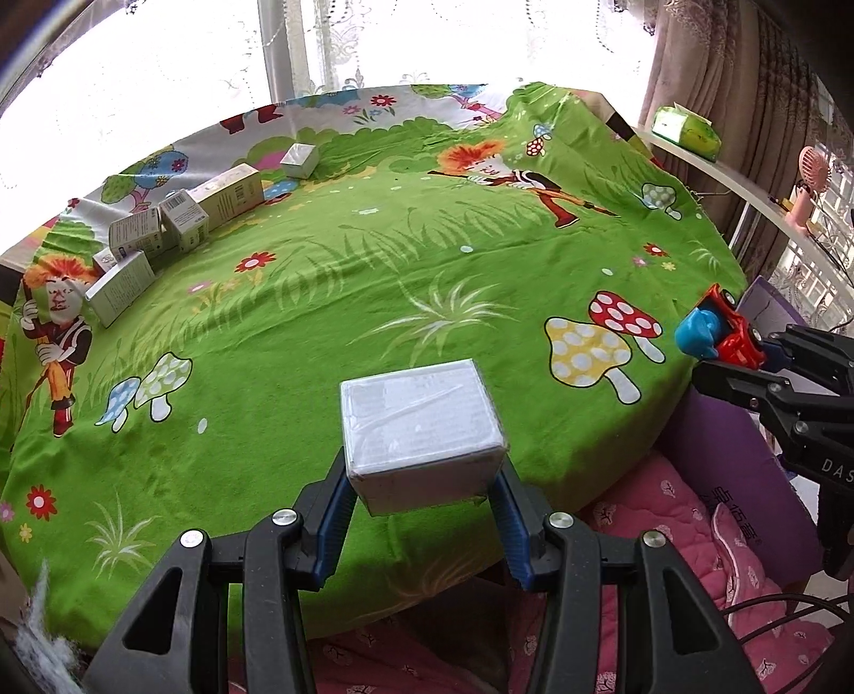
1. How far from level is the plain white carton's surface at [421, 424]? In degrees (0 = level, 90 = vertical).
2 degrees.
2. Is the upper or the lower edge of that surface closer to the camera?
The lower edge.
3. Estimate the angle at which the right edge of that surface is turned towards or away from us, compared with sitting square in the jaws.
Towards us by 2 degrees.
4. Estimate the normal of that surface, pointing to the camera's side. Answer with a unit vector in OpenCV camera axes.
x=-0.01, y=-0.70, z=-0.72
